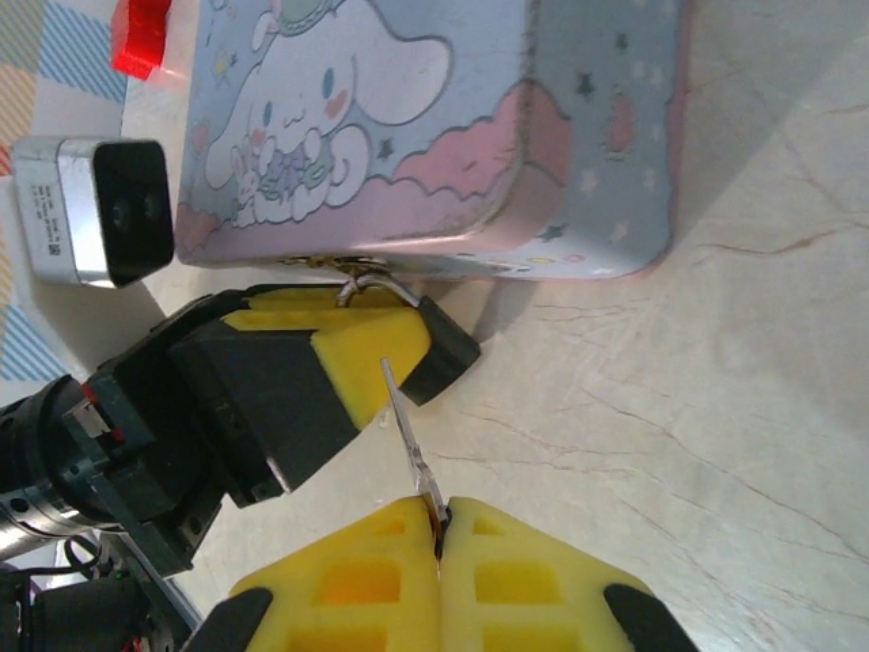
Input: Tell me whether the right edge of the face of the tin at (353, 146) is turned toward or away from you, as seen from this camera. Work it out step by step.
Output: Normal (right, down, forward): [-0.70, -0.07, -0.71]
Result: toward
